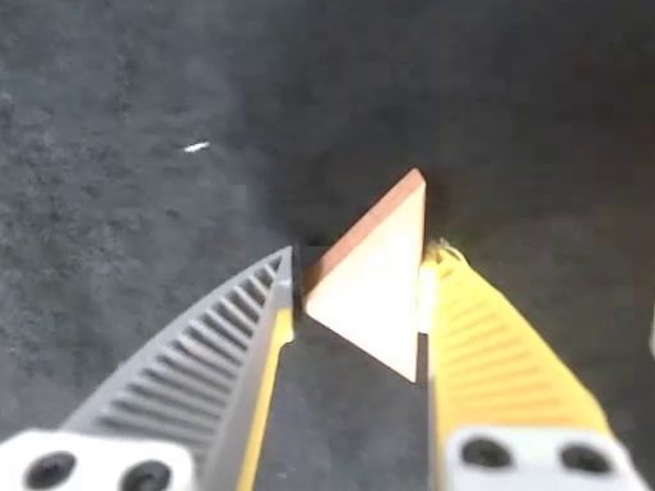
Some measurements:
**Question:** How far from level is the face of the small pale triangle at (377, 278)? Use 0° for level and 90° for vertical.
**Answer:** 11 degrees

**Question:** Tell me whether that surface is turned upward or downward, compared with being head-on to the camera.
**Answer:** Downward

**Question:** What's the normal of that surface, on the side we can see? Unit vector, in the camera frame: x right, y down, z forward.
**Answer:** (0.03, 0.42, -0.91)

